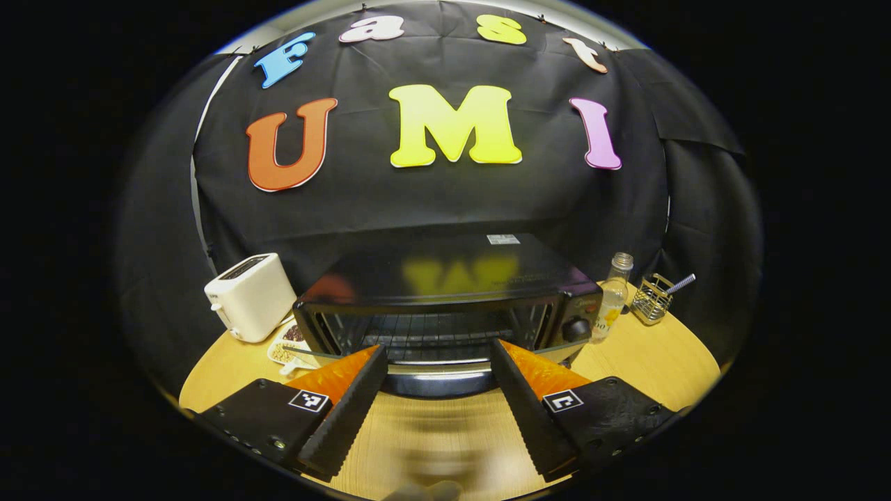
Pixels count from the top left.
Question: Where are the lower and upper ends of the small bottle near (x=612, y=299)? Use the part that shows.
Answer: (x=594, y=344) and (x=624, y=252)

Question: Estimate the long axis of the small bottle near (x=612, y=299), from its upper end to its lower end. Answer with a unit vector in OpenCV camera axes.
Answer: [-0.05, 0.98, 0.19]

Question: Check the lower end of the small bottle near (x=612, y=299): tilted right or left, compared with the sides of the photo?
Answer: Left

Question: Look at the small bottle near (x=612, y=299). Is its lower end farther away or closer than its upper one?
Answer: Farther away

